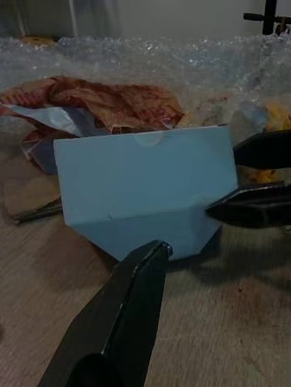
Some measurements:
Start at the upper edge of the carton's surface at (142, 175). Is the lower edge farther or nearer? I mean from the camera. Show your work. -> Normal (right, down, forward): (-0.07, -0.15, -0.99)
Result: nearer
